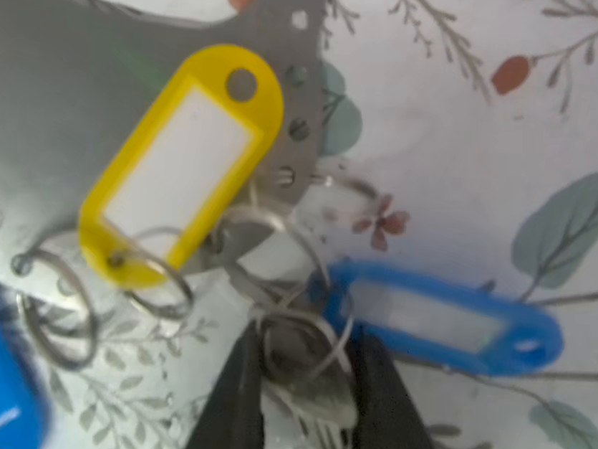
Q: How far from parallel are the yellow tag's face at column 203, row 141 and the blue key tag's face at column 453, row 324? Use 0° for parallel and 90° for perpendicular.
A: 2 deg
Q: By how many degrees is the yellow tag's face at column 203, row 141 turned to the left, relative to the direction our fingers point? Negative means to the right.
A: 0
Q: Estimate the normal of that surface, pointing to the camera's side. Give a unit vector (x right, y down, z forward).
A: (-0.01, 0.28, -0.96)
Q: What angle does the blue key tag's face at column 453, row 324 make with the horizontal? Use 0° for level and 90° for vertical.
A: 0 deg
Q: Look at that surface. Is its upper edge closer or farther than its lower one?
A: closer
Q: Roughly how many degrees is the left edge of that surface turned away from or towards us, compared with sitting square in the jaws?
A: 0 deg
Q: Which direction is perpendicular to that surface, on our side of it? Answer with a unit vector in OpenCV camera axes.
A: (-0.02, 0.31, -0.95)
